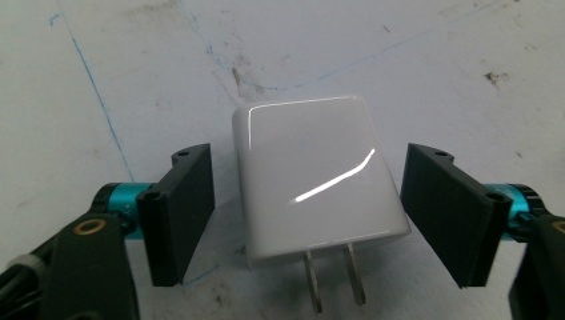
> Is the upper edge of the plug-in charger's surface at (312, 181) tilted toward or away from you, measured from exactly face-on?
Away from me
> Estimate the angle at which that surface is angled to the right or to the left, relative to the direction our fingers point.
1 degree to the right
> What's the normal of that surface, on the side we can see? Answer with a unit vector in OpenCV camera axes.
x=0.01, y=-0.43, z=-0.90
